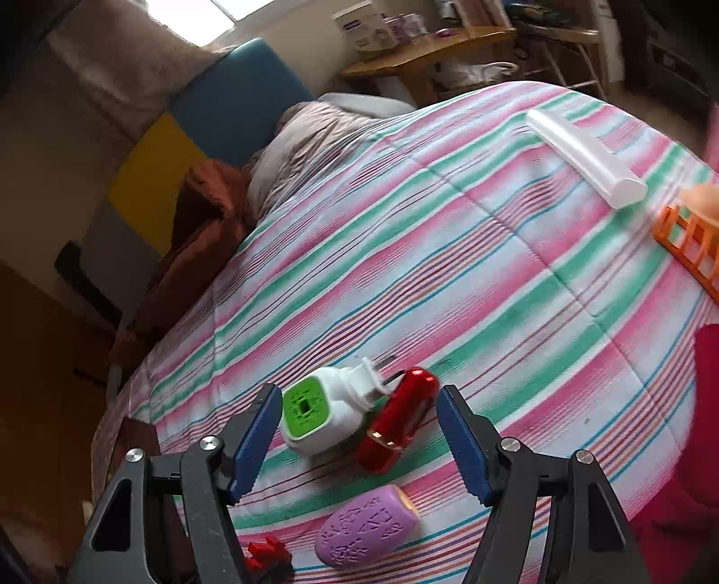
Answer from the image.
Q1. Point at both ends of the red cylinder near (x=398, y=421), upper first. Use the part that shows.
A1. (x=428, y=371) and (x=366, y=470)

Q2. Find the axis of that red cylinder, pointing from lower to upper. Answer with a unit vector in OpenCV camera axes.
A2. (0.52, -0.81, 0.26)

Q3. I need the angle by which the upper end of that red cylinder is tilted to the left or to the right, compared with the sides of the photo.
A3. to the right by 32 degrees

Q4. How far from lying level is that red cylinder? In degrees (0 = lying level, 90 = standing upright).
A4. 2 degrees

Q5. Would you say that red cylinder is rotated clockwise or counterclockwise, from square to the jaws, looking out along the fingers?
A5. clockwise

